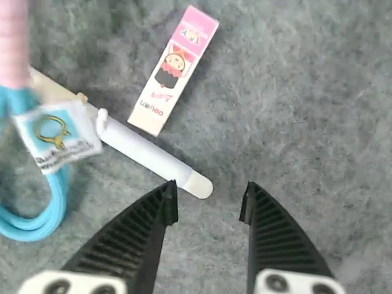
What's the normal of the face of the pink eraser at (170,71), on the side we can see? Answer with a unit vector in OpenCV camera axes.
x=0.09, y=0.16, z=-0.98

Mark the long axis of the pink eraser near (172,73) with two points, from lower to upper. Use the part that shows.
(141,129) and (205,13)

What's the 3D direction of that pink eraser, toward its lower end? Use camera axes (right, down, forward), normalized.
x=-0.50, y=0.86, z=0.10

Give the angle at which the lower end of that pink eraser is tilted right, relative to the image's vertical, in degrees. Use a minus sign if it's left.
-29

